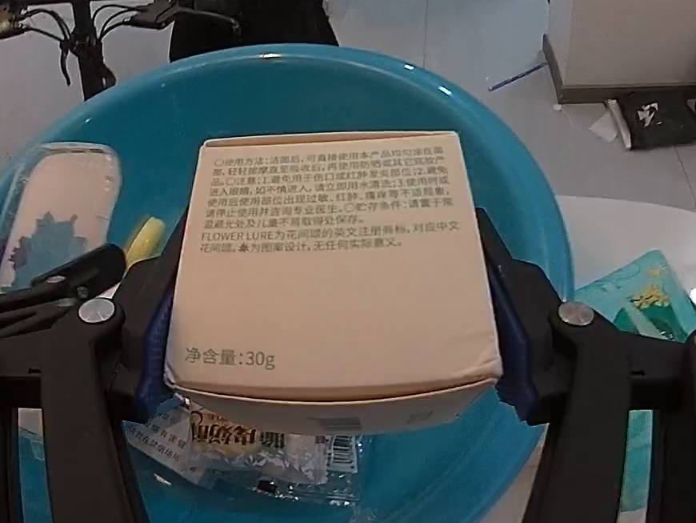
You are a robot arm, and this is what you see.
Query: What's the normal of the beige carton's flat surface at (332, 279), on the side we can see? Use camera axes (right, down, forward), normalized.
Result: x=-0.04, y=-0.44, z=-0.90
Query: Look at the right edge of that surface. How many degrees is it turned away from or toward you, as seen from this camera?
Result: toward by 4 degrees
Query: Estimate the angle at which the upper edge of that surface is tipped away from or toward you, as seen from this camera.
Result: away by 24 degrees
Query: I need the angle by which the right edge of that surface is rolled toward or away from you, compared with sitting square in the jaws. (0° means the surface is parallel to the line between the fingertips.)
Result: toward by 4 degrees
